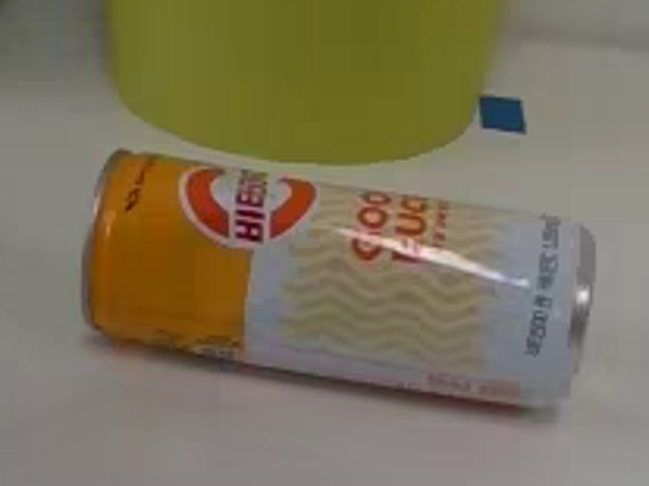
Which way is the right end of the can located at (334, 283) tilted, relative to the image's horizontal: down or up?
Down
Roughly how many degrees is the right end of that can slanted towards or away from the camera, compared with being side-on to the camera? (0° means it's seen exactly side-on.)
4 degrees towards
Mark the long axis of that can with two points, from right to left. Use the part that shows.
(584, 340) and (89, 228)
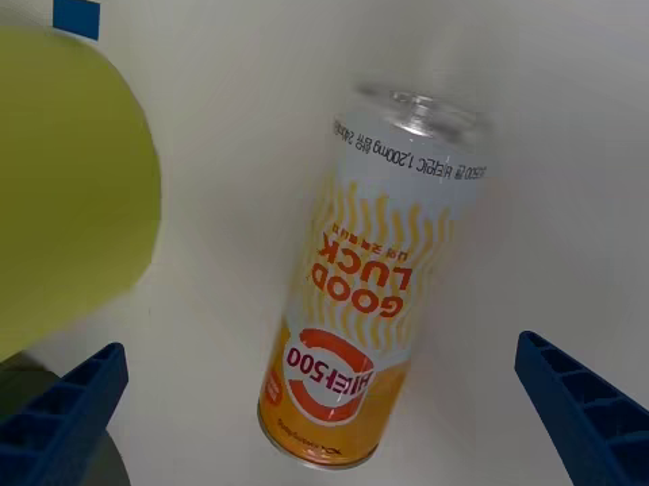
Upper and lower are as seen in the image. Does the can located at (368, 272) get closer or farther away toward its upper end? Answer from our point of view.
Closer
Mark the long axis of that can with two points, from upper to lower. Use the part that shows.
(426, 94) and (306, 463)
